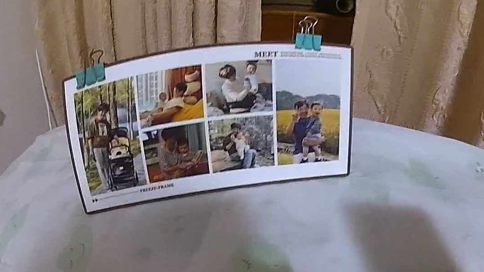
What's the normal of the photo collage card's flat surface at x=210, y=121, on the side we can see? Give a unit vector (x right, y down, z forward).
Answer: x=0.10, y=0.15, z=-0.98
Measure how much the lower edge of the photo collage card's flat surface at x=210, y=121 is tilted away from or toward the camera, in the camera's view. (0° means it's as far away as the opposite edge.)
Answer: Away from the camera by 5°.
